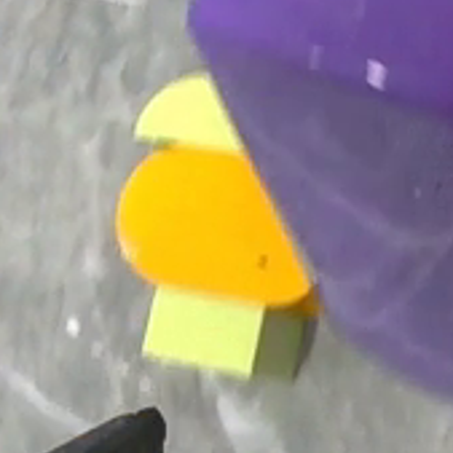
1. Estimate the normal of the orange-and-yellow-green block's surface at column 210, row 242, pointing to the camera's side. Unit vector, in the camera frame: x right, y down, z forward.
x=-0.38, y=-0.15, z=-0.91
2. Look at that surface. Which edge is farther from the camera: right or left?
the left edge
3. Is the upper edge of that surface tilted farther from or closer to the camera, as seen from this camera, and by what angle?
farther from the camera by 9°
